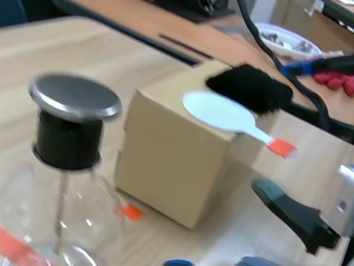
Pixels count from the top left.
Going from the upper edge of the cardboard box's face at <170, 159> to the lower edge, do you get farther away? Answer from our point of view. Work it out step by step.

Normal (right, down, forward): (-0.46, 0.29, -0.84)
Result: yes

